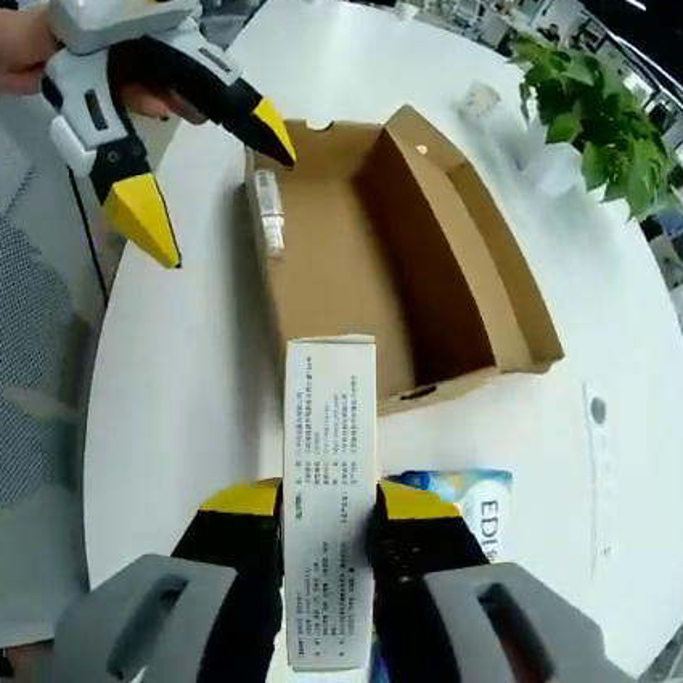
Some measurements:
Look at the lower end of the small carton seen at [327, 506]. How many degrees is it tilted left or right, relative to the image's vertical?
Left by 2 degrees
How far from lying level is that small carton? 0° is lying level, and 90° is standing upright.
5 degrees
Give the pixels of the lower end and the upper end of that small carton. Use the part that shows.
[322, 671] and [332, 335]
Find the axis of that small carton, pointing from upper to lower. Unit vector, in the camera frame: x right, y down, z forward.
[-0.02, 0.96, -0.29]
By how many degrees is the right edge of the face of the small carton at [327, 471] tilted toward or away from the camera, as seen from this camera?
Away from the camera by 1 degree
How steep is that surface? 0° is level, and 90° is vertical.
12 degrees
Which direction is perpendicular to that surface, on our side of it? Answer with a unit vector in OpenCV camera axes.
[0.06, -0.29, -0.95]
